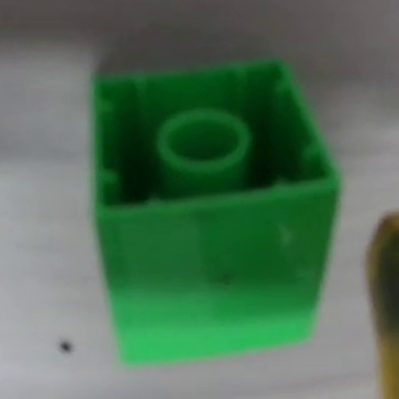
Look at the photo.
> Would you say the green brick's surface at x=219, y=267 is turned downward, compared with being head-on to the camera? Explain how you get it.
Normal (right, down, forward): [0.11, 0.64, -0.76]
Result: Yes
